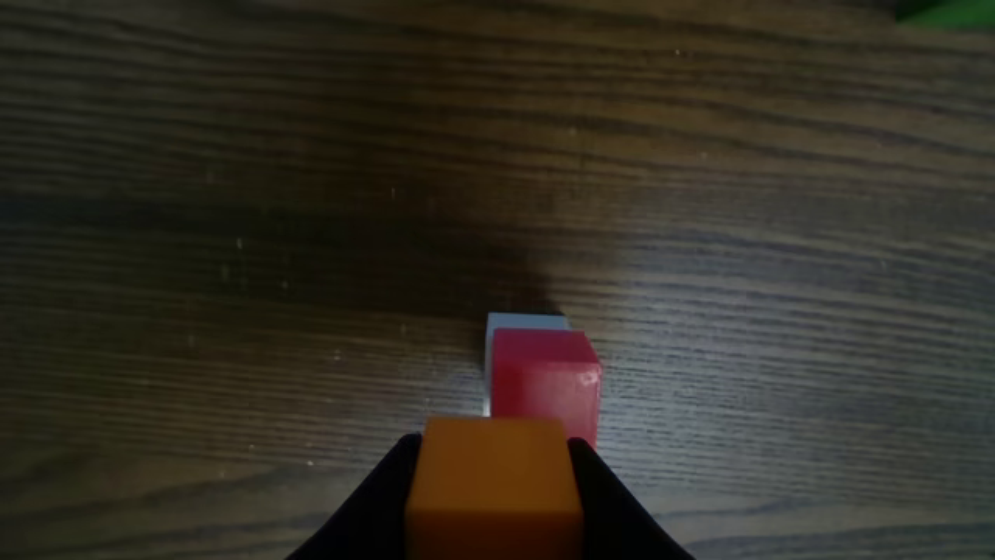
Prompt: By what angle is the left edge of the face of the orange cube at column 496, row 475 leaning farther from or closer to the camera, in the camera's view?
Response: closer to the camera by 4°

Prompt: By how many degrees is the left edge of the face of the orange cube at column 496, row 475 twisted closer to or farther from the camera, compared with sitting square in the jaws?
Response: closer to the camera by 3°

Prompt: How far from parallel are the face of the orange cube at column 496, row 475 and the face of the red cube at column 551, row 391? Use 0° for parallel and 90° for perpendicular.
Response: 74°

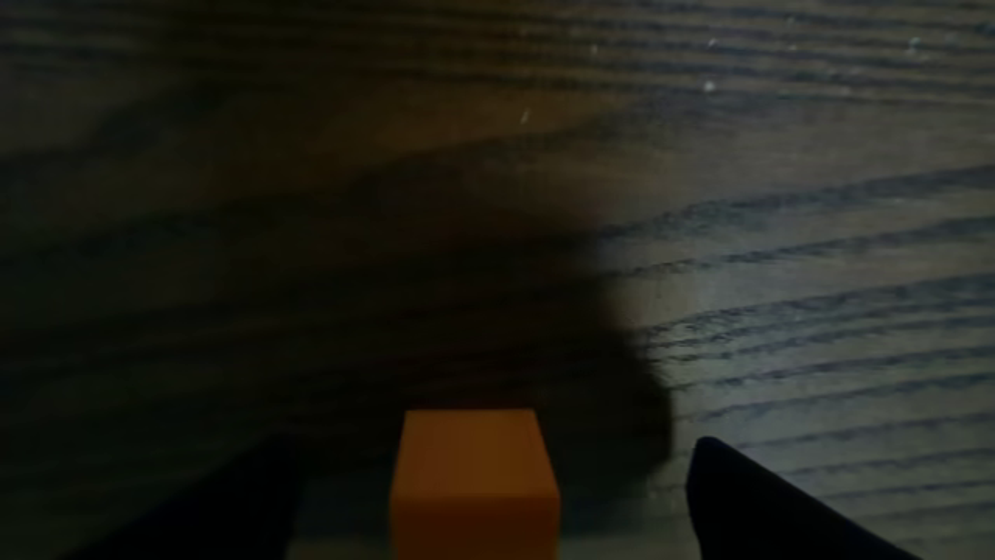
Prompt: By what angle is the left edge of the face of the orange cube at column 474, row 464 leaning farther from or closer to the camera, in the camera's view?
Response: 0°

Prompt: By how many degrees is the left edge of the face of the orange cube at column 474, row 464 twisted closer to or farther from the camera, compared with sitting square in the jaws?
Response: closer to the camera by 1°

